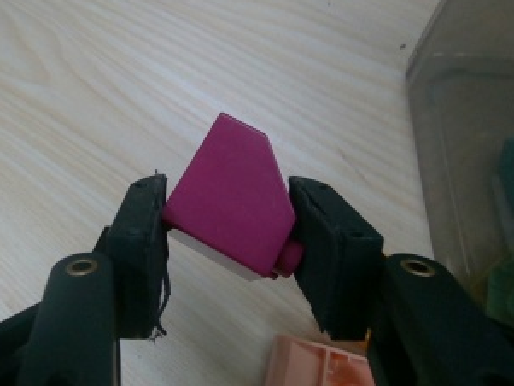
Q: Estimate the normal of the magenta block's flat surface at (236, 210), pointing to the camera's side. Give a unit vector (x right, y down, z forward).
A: (0.19, -0.26, -0.95)
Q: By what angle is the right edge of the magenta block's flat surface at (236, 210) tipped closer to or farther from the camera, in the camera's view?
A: farther by 8 deg
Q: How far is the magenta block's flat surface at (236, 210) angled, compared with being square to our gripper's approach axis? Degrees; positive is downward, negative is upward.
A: -35
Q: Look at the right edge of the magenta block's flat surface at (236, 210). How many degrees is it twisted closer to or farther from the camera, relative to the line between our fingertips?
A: farther by 1 deg
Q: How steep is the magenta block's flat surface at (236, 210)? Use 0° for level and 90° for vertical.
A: 8 deg
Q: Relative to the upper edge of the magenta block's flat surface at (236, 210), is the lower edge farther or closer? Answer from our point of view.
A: closer
